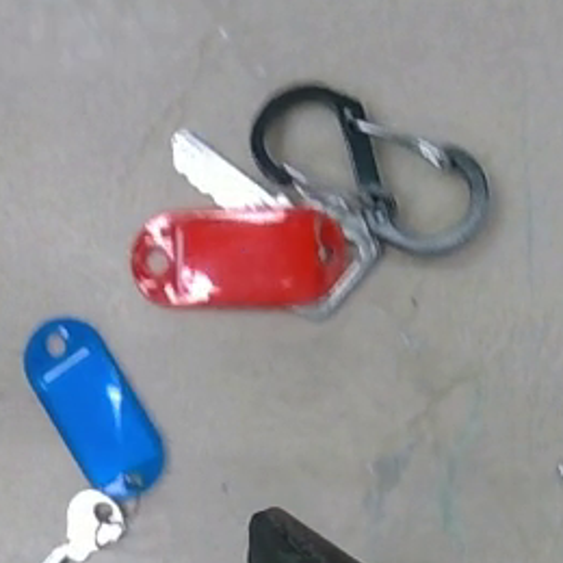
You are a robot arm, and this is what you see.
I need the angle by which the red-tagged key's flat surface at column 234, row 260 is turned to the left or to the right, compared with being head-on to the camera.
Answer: 18° left
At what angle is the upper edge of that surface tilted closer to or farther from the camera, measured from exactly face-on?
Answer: 2° farther
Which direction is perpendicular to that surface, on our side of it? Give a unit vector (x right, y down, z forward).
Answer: x=-0.26, y=-0.01, z=-0.97
